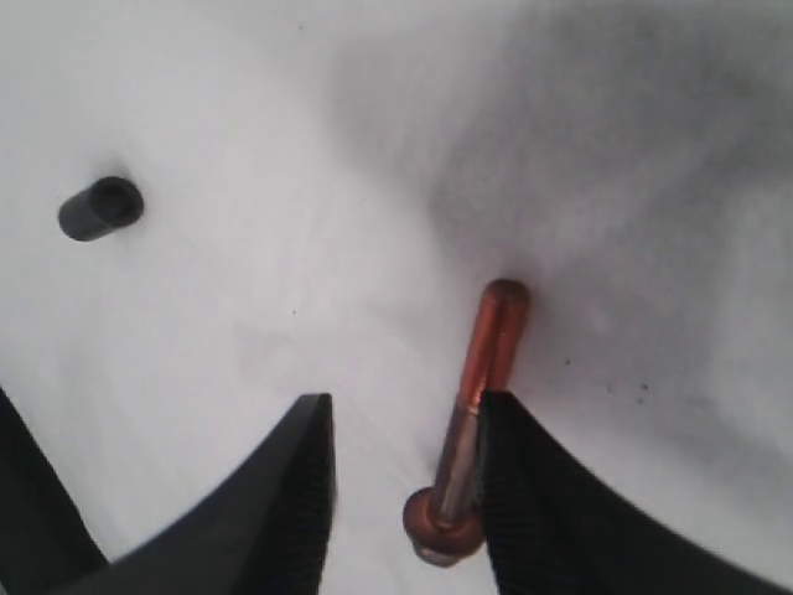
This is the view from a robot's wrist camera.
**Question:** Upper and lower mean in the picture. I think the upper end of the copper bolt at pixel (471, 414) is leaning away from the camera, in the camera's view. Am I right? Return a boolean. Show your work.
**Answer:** Ends: upper (507, 279); lower (431, 563)
Axis, lower to upper (right, down, forward): x=0.16, y=-0.87, z=-0.47
Result: False

